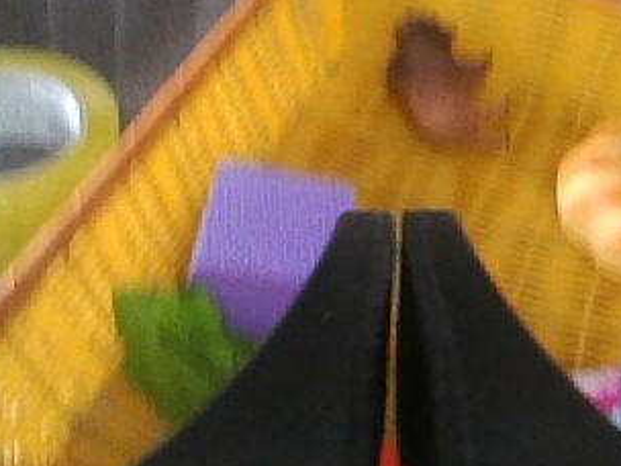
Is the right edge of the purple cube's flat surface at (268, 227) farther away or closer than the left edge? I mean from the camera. farther away
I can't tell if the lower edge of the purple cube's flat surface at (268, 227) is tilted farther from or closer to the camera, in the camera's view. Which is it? closer
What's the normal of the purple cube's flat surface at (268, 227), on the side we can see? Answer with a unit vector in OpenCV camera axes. [0.23, -0.68, -0.70]
